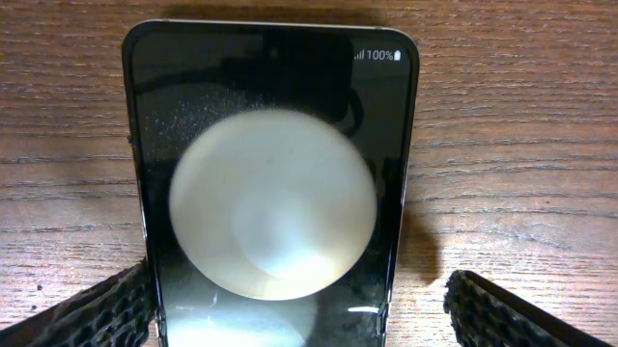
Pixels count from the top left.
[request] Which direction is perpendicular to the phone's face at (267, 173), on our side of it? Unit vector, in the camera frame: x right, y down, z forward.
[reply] x=0.07, y=0.26, z=-0.96
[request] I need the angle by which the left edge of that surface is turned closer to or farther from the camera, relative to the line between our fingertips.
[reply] 4 degrees closer.
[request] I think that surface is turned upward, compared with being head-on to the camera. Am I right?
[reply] No.
